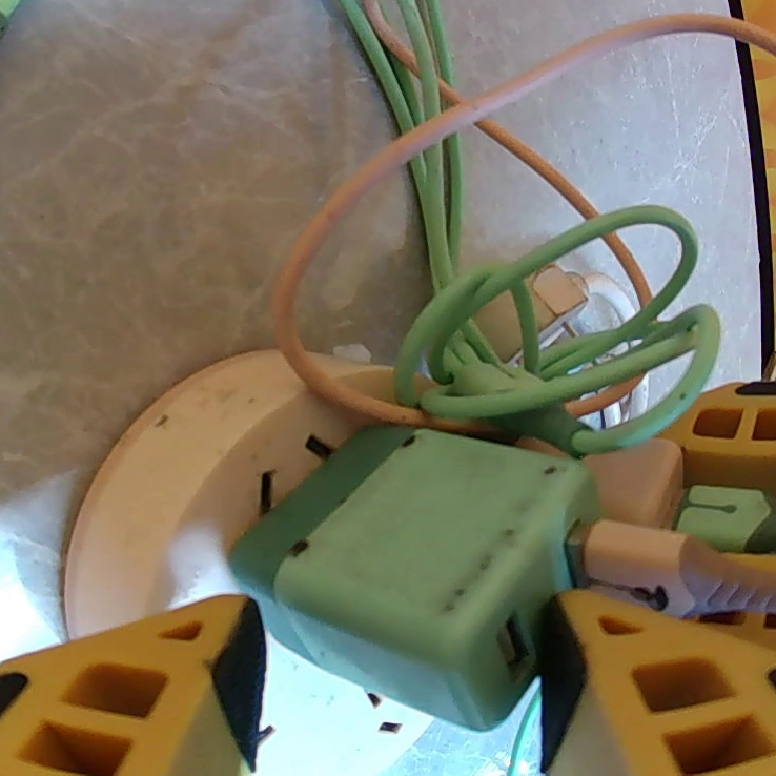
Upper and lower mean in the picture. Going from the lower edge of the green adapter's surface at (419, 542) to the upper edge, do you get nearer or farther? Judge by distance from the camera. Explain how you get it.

Normal (right, down, forward): [-0.21, -0.80, -0.57]
Result: Farther.

